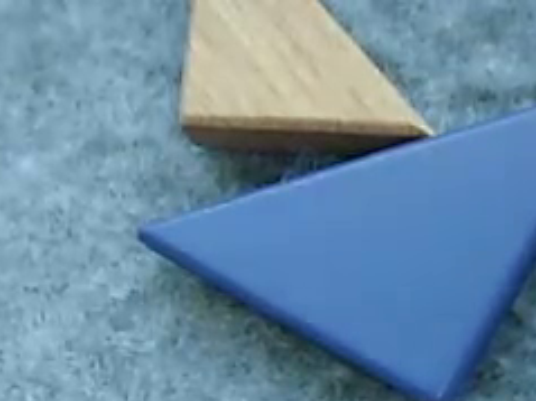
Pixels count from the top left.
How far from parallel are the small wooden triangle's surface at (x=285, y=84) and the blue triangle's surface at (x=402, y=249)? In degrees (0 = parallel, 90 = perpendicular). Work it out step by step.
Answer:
Normal (right, down, forward): [-0.23, -0.37, -0.90]
Other normal: [-0.25, -0.36, -0.90]
Result: 2°.
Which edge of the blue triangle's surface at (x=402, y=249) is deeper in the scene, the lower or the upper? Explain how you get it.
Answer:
Normal (right, down, forward): [-0.25, -0.36, -0.90]
Result: Upper.
